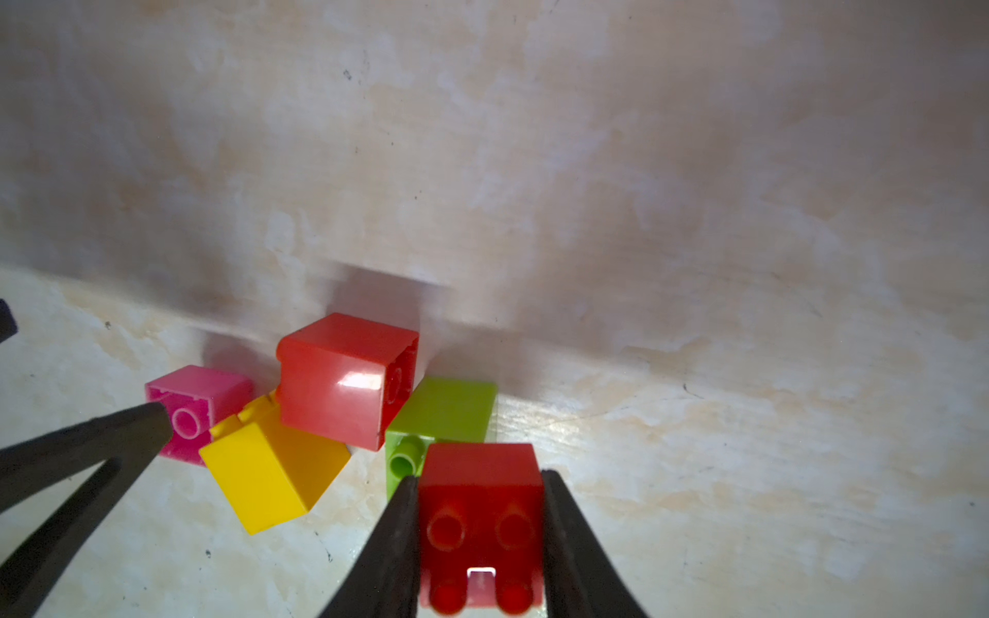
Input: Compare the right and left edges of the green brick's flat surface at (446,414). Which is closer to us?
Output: left
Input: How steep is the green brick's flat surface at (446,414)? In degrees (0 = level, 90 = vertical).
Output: 90 deg
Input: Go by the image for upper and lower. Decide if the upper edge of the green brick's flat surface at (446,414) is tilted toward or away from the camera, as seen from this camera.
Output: away
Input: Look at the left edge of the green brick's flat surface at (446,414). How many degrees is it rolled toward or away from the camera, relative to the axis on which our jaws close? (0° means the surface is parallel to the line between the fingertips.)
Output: 6 deg toward
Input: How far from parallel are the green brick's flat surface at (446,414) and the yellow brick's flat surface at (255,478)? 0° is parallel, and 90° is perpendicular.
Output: 90 deg
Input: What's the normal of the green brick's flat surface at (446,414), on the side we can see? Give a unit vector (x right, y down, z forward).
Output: (0.13, -0.96, -0.26)
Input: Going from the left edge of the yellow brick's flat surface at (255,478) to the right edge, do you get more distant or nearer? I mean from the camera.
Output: nearer
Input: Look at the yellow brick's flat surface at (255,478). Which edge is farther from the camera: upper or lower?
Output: lower
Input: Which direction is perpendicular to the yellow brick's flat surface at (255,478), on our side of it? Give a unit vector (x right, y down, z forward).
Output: (-0.12, 0.24, -0.96)
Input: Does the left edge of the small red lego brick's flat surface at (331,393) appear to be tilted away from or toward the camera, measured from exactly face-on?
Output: away
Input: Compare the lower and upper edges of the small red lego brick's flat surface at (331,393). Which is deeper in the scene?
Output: lower
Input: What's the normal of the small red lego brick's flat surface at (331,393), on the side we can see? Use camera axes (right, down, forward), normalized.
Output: (-0.13, 0.24, -0.96)
